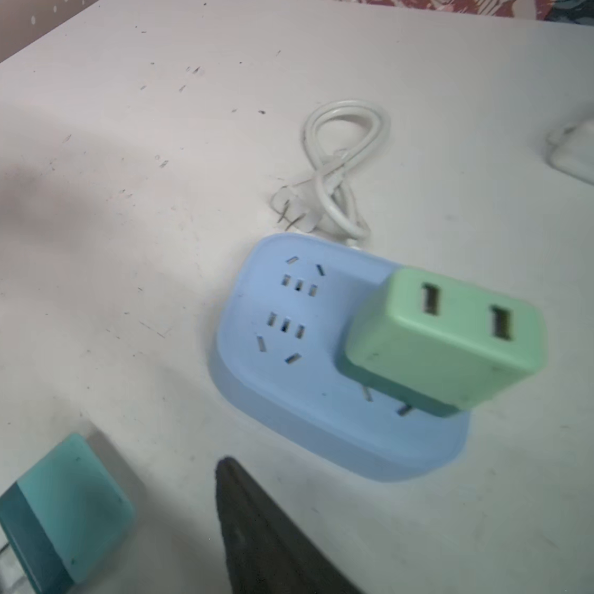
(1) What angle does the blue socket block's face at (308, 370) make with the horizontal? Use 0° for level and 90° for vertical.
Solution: 1°
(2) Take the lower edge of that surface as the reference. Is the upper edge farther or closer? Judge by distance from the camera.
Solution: farther
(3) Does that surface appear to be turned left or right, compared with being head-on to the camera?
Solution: right
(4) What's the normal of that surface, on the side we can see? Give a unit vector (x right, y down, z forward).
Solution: (0.31, -0.56, -0.77)
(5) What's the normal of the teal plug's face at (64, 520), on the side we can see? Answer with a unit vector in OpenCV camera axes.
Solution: (0.32, -0.58, -0.75)
